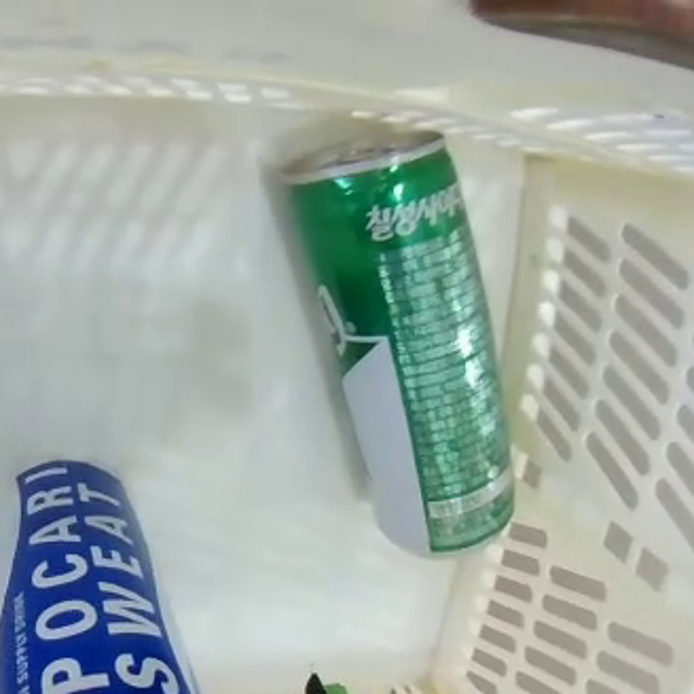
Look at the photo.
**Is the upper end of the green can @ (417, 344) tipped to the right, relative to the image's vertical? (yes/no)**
no

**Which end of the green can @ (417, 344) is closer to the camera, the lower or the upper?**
the upper end

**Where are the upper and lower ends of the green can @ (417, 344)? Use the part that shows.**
(359, 141) and (458, 552)

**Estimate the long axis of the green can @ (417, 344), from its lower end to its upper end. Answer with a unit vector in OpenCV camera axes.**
x=-0.25, y=-0.91, z=-0.34

